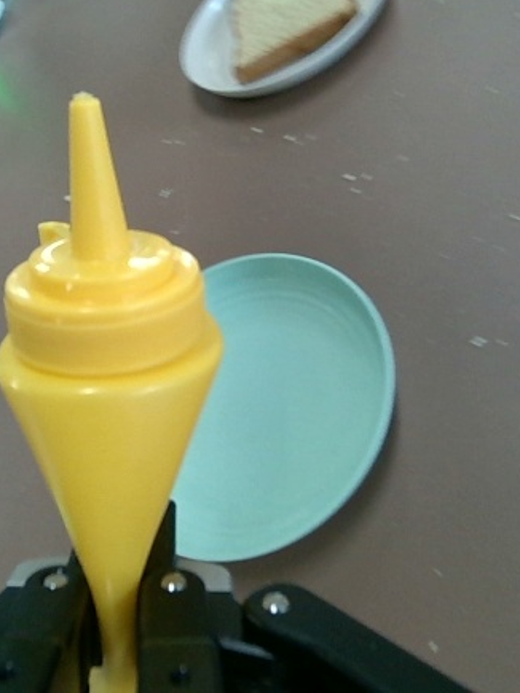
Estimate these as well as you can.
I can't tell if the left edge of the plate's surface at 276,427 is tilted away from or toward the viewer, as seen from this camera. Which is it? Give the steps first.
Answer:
Normal (right, down, forward): (-0.44, -0.44, -0.78)
Result: away
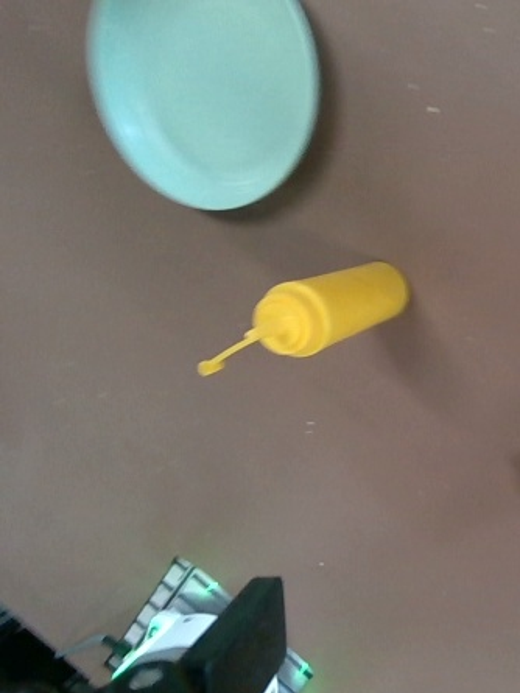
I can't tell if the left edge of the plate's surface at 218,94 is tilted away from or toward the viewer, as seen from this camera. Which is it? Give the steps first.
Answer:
Normal (right, down, forward): (-0.57, 0.23, -0.78)
Result: away
